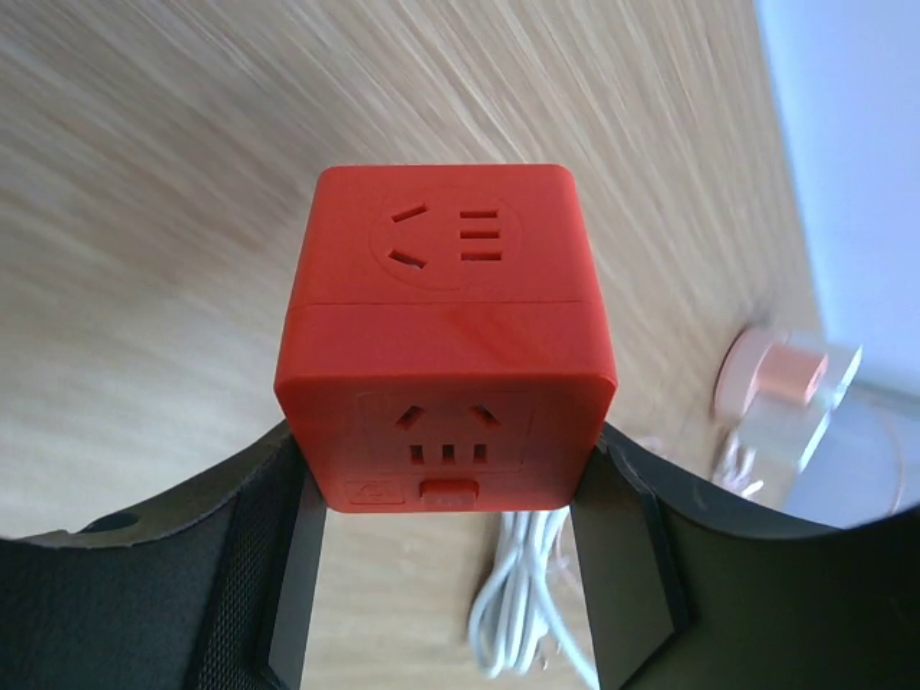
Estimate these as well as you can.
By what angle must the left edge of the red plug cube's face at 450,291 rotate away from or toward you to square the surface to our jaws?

turn it toward me by 1 degree

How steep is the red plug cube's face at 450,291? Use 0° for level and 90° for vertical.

69 degrees

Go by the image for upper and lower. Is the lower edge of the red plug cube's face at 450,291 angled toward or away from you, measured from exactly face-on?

toward me

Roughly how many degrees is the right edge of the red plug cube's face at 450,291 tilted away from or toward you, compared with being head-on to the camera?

toward me by 1 degree

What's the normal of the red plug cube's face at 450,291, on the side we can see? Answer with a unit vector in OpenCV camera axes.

(0.00, -0.61, -0.79)

